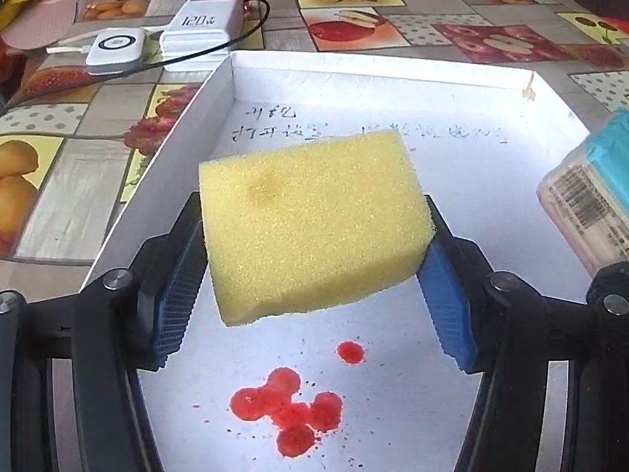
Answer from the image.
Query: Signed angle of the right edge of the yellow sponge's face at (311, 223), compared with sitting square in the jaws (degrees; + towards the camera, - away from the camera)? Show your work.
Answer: Normal (right, down, forward): (0.07, -0.29, -0.96)
Line between the fingertips: (1.00, 0.00, 0.03)
Result: -3
